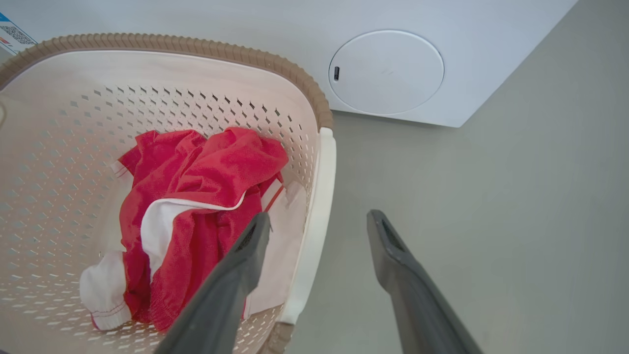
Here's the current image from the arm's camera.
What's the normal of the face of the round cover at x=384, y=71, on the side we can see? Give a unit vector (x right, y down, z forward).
[-0.17, 0.94, -0.29]
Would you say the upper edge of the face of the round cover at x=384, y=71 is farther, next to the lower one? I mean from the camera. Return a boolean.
False
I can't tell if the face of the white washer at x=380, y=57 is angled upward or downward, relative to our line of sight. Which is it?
Down
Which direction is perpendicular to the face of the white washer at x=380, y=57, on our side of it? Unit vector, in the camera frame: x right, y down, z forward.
[-0.18, 0.94, -0.29]
